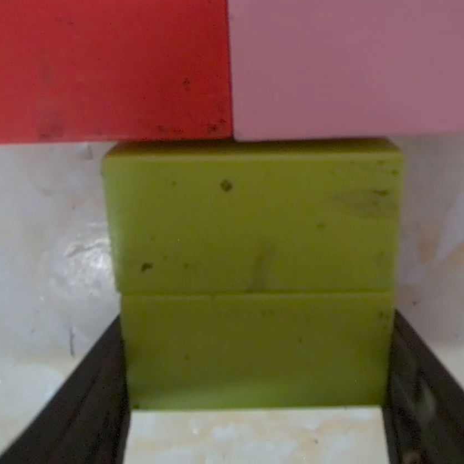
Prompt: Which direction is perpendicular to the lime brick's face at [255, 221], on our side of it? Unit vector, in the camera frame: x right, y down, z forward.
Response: (-0.02, 0.47, -0.88)

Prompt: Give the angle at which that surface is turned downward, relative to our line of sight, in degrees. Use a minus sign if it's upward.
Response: 26

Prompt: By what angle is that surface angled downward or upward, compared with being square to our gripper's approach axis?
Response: upward by 13°

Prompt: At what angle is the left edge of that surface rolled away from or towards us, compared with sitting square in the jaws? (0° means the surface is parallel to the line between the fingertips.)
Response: towards us by 1°

